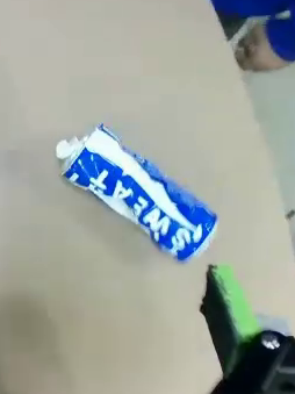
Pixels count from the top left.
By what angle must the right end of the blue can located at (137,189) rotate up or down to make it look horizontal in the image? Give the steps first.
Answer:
Ends: right (209,245); left (64,134)
Result: turn it 38° up
